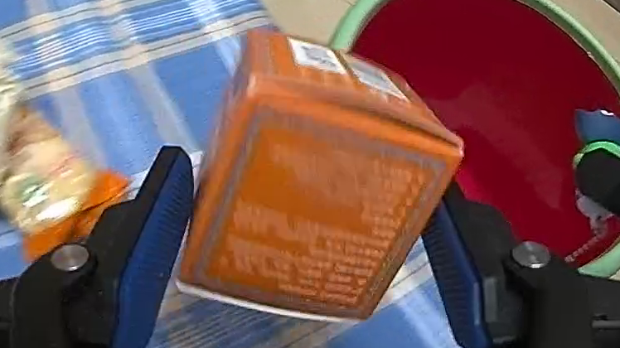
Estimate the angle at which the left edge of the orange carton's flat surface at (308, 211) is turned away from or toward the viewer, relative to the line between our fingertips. Toward the viewer by 2°
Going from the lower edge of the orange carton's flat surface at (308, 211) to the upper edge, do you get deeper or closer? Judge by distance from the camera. Closer
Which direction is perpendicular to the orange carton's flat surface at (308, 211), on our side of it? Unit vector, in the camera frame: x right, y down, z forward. [0.06, 0.46, -0.88]
